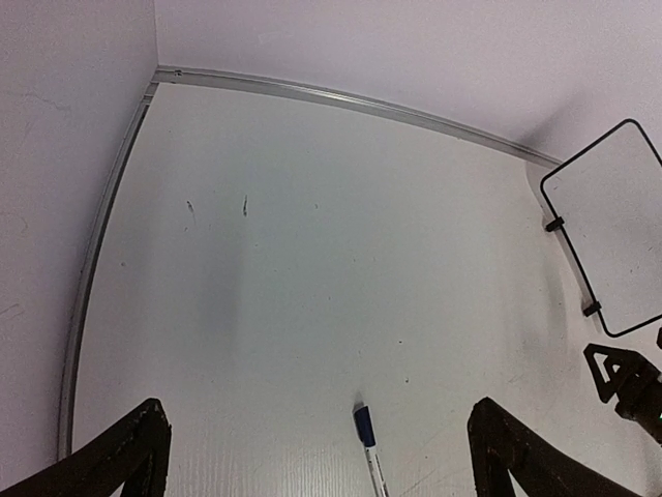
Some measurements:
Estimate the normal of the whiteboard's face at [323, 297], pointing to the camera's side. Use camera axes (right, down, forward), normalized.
(0.27, -0.39, -0.88)

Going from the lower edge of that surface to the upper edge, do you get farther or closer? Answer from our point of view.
farther

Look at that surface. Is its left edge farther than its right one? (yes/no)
no

